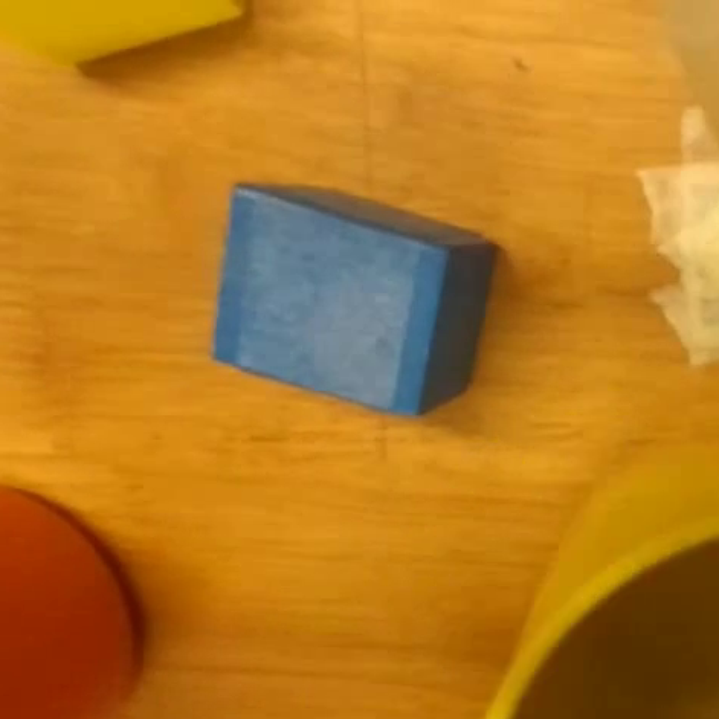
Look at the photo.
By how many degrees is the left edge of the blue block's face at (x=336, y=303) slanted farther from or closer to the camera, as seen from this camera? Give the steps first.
Normal (right, down, forward): (-0.37, 0.14, -0.92)
Result: 23 degrees farther
